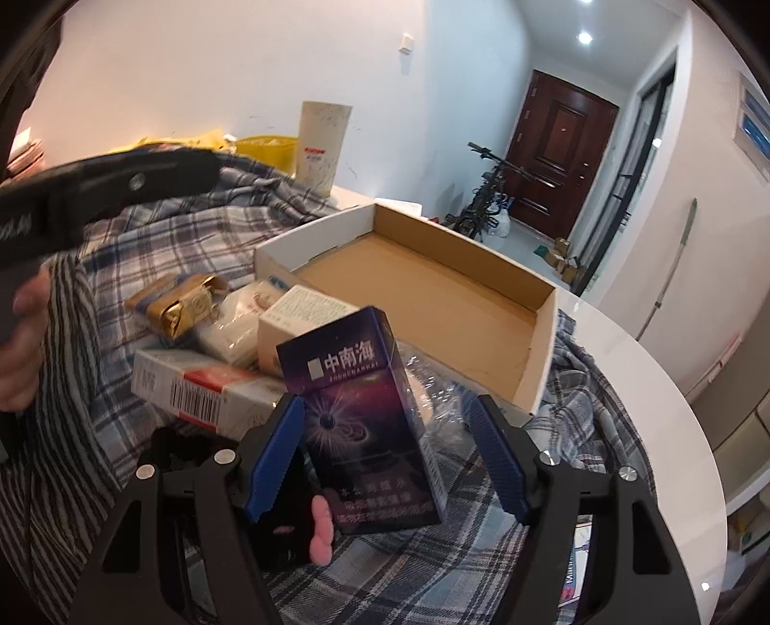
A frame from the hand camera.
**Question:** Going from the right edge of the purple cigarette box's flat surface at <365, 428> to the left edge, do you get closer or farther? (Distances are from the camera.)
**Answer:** Farther.

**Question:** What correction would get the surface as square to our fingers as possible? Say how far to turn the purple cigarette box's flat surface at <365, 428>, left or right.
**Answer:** Turn it right by 16°.

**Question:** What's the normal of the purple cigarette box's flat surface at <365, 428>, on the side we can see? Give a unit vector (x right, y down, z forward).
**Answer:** x=-0.25, y=-0.18, z=-0.95

